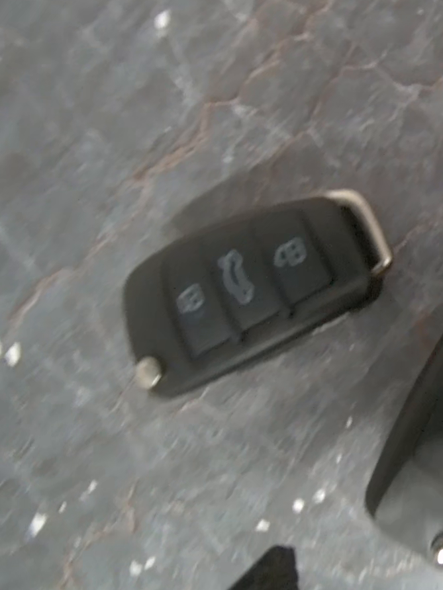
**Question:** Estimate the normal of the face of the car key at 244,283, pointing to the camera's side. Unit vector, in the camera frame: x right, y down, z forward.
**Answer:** (-0.58, 0.02, -0.81)

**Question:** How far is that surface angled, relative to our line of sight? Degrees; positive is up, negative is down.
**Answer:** 0

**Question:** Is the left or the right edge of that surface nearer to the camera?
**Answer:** right

